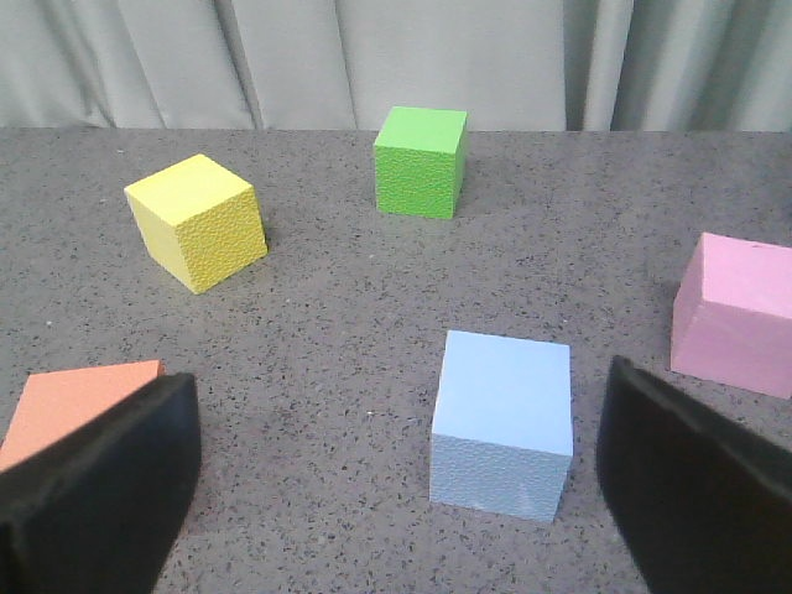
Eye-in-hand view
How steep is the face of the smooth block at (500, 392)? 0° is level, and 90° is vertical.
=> 1°
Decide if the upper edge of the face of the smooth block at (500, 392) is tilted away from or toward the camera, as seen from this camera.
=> Away from the camera
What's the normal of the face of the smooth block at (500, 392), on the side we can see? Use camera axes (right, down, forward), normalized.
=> [-0.03, -0.72, -0.69]
